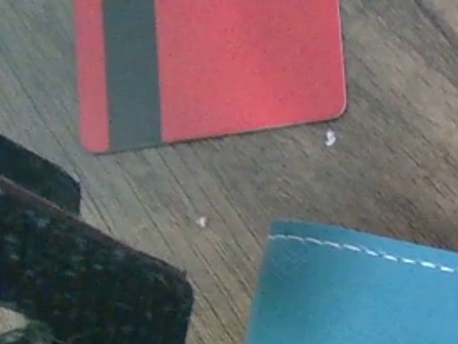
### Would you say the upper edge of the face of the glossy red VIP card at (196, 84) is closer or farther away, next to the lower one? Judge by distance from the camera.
farther away

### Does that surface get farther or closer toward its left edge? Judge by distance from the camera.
farther

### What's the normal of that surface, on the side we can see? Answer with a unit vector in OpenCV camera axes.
[-0.46, -0.39, -0.80]

